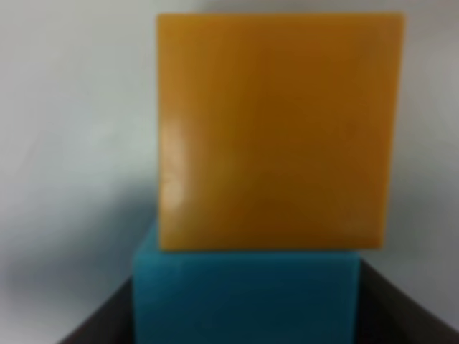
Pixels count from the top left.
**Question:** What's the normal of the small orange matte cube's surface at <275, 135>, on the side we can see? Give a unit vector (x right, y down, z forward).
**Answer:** (0.01, 0.18, -0.98)

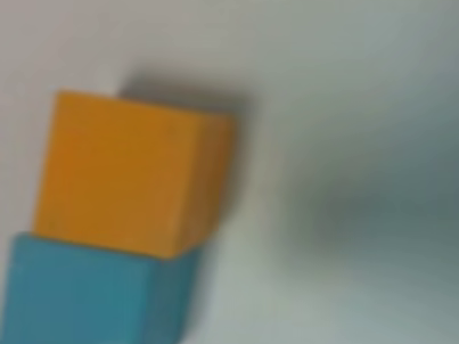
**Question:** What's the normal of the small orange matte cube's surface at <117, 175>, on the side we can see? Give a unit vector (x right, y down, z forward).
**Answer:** (-0.20, 0.00, -0.98)

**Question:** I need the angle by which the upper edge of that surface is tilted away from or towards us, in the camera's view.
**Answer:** 0°.

